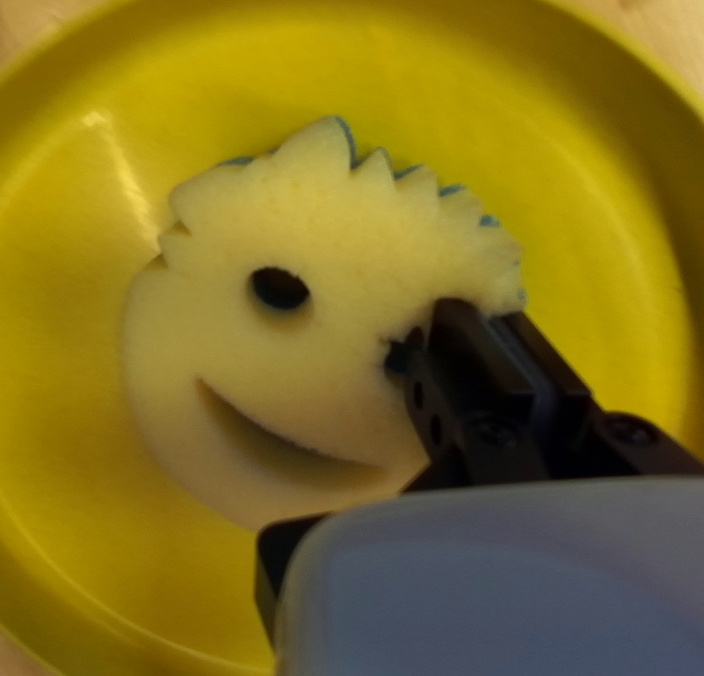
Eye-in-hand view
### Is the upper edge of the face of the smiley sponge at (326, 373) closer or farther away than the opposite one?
Closer.

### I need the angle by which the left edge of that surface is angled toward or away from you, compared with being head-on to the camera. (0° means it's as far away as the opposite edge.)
7° away.

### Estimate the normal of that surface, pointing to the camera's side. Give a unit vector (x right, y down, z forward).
[-0.07, 0.33, -0.94]

